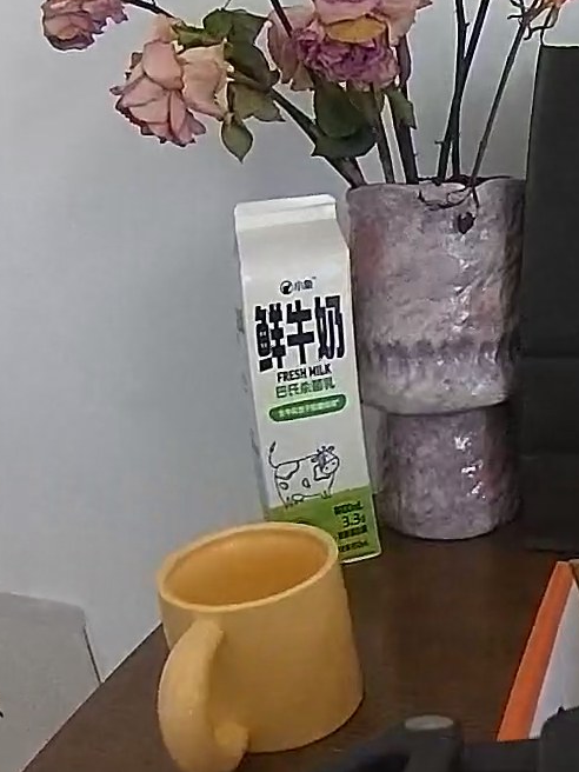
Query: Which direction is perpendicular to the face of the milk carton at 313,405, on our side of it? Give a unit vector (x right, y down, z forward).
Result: [0.16, 0.17, -0.97]
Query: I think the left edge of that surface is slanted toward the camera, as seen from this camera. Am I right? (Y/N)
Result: Y
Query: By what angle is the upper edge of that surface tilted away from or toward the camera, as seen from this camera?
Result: Toward the camera by 11°.
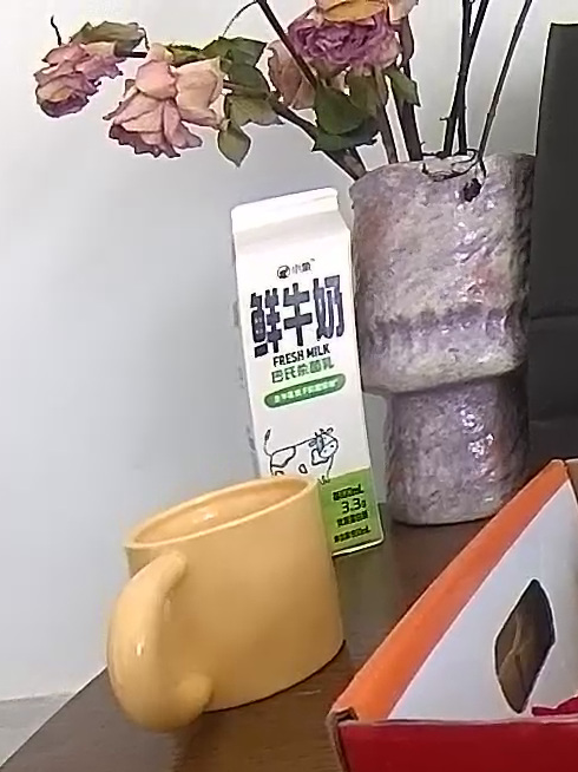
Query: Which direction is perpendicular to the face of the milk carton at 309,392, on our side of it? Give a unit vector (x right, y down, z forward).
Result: [0.12, 0.03, -0.99]
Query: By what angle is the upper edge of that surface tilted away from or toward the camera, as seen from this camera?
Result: Toward the camera by 2°.
